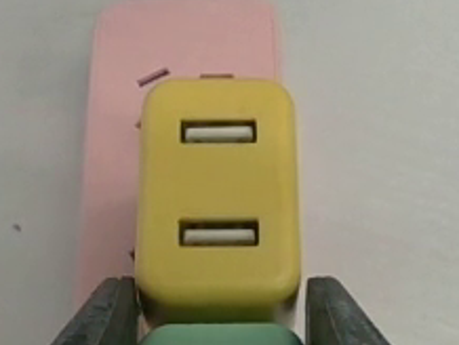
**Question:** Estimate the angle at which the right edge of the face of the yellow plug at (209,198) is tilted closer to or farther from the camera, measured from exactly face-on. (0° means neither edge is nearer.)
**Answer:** 2 deg closer to the camera

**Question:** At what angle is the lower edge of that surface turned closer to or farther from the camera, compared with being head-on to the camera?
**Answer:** 27 deg closer to the camera

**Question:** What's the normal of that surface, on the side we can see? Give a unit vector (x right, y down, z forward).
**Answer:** x=-0.01, y=-0.48, z=-0.88

